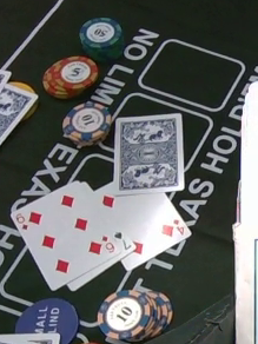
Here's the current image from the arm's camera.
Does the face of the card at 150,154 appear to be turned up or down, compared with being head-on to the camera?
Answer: Up.
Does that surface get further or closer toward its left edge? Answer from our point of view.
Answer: Further.
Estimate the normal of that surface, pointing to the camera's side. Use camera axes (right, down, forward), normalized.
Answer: (-0.30, -0.50, -0.82)
